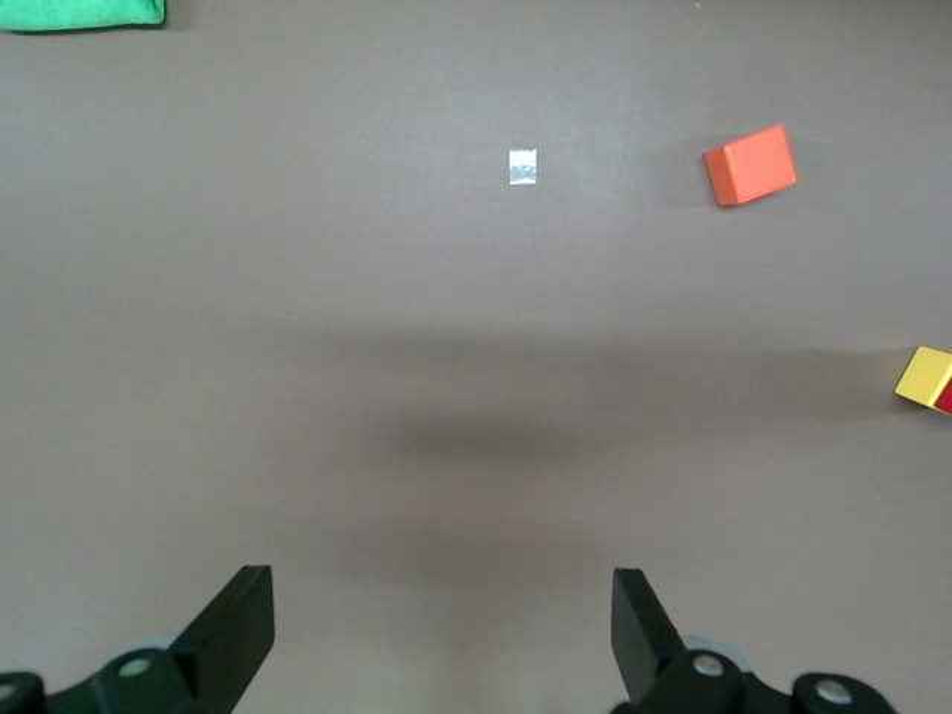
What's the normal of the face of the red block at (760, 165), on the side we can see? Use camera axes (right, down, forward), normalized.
x=-0.04, y=0.26, z=-0.96
